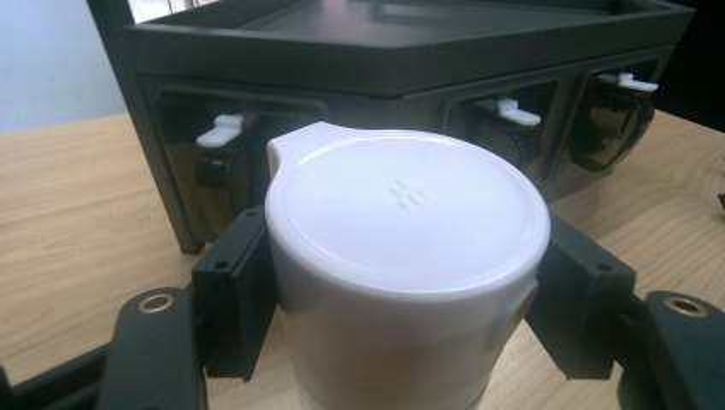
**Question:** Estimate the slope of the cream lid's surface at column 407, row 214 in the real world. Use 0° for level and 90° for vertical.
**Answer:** 1°

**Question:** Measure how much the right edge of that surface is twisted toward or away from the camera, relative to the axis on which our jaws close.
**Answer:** 2° away

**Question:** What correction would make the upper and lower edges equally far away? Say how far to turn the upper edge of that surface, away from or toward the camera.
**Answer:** turn it 50° toward the camera

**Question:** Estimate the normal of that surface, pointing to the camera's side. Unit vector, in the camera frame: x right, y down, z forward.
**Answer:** x=0.03, y=-0.78, z=-0.62

